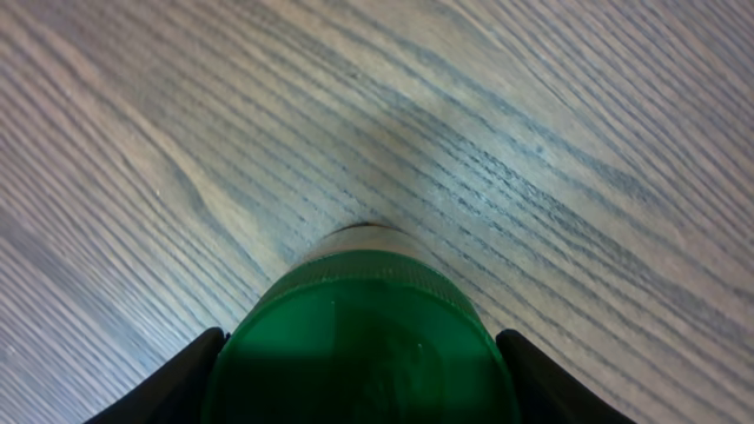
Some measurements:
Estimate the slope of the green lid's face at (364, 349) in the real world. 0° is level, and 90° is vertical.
4°.
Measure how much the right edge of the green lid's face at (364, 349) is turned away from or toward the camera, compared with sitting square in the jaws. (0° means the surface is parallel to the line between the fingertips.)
2° away from the camera.
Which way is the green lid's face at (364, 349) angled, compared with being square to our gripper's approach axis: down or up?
Up.
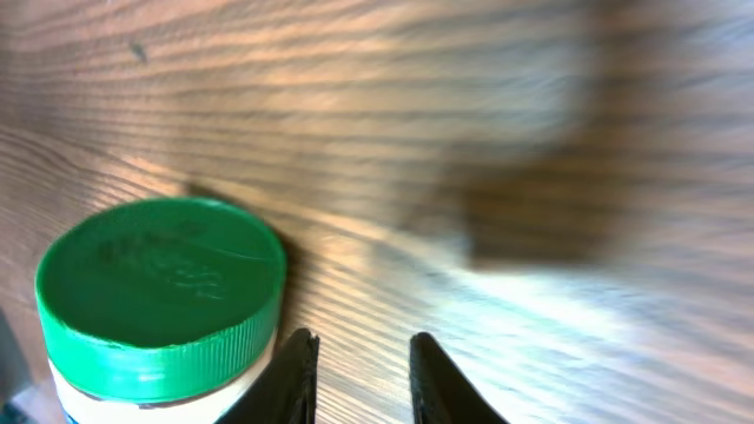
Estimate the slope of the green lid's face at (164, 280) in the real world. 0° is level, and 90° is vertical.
86°.
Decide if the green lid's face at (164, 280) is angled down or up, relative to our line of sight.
Up.
